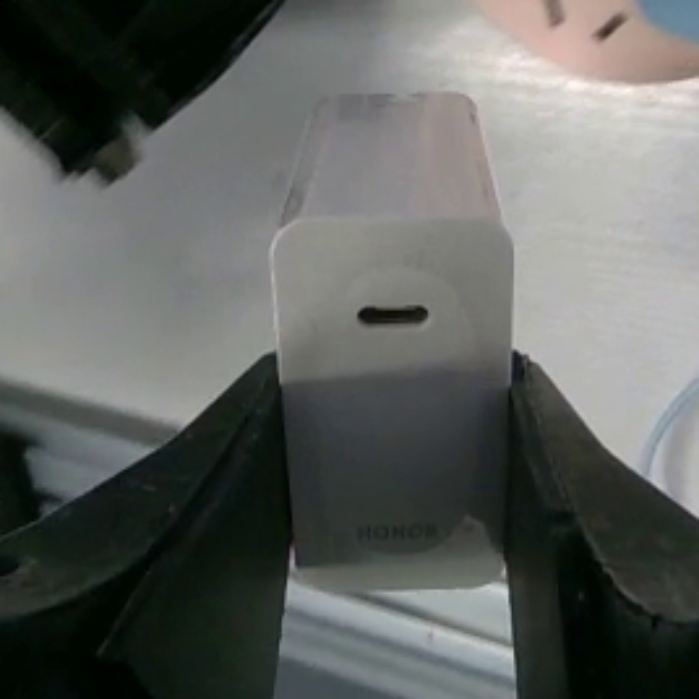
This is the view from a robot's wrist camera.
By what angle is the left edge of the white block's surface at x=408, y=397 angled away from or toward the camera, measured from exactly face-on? 0 degrees.
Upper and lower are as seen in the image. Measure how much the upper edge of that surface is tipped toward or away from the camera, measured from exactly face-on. Toward by 31 degrees.
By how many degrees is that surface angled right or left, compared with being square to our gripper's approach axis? Right by 2 degrees.
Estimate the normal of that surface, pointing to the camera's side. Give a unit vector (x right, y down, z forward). [-0.06, 0.47, -0.88]
